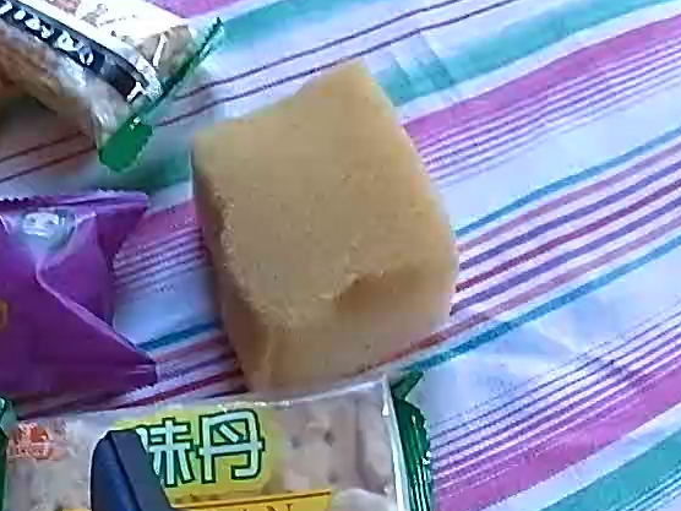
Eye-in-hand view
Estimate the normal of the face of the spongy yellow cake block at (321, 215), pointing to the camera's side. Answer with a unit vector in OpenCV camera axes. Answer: [0.06, -0.49, -0.87]
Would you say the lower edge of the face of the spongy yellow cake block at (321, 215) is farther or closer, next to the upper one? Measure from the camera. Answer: closer
